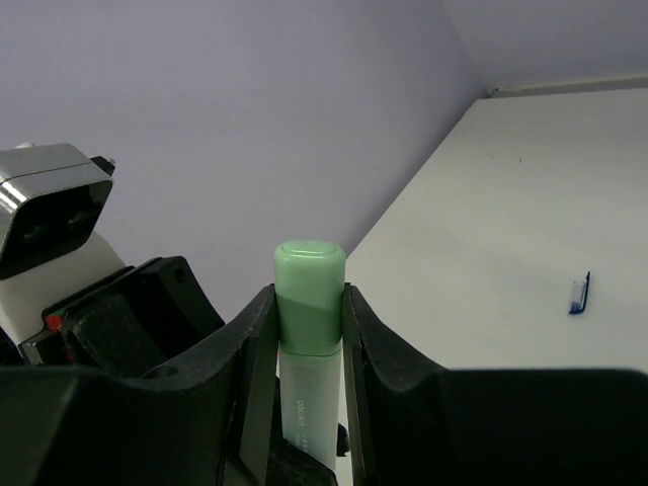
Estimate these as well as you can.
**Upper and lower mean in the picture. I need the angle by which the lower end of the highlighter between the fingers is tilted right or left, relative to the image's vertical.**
2° left.

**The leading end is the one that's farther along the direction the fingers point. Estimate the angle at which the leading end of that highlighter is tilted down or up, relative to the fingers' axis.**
64° up.

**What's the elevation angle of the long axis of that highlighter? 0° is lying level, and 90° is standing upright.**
47°.

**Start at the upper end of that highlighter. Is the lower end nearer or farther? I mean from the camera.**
Farther.

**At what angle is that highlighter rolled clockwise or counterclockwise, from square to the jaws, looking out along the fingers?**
4° clockwise.

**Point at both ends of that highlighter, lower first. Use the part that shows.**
(307,469) and (315,240)

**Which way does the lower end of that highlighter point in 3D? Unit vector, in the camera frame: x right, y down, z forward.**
(-0.04, 0.91, 0.41)

